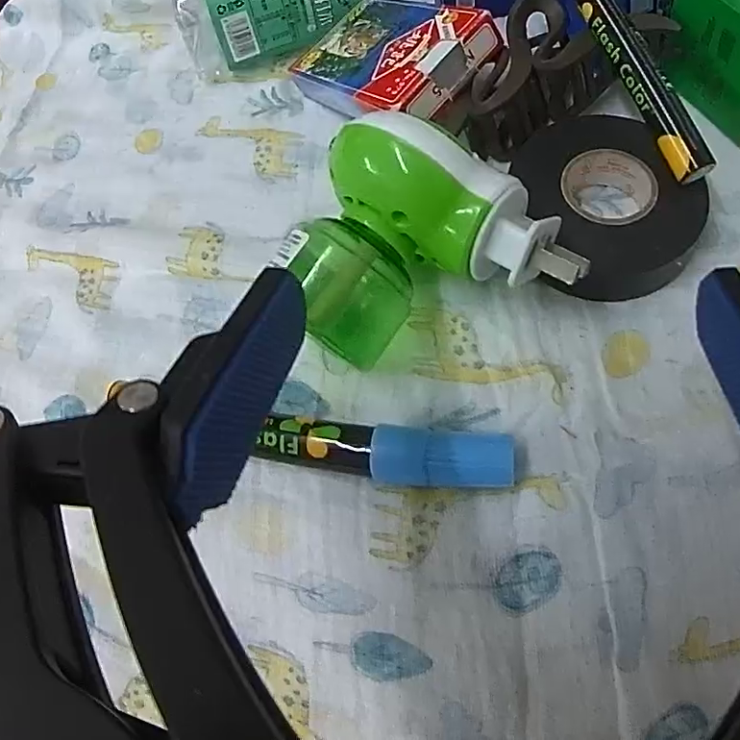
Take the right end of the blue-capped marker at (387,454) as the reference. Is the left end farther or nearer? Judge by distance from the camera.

farther

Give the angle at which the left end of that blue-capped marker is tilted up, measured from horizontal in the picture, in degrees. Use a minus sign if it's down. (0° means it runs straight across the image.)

7

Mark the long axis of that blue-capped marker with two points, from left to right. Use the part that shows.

(254,433) and (522,464)

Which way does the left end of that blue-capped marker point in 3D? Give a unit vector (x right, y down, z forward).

(-0.97, -0.09, 0.23)

